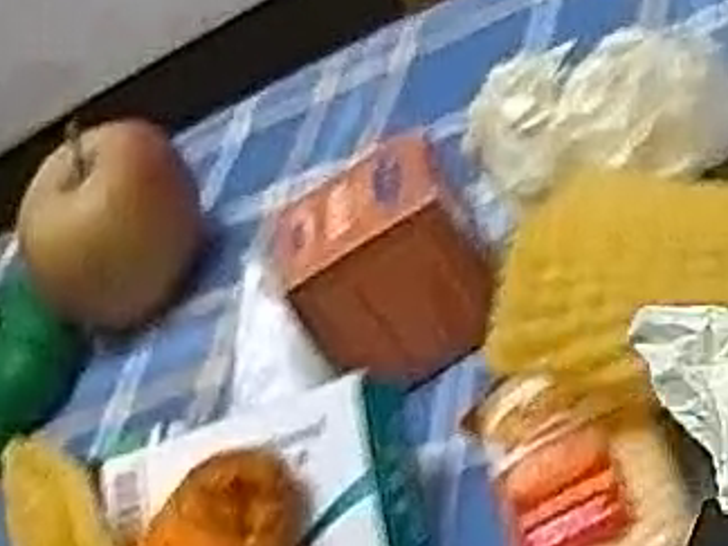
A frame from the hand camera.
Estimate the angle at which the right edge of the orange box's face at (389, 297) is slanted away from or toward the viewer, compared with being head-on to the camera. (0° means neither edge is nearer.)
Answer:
6° away from the viewer
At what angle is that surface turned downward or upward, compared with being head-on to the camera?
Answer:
29° downward
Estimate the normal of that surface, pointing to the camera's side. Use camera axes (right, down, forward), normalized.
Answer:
[0.07, 0.47, -0.88]
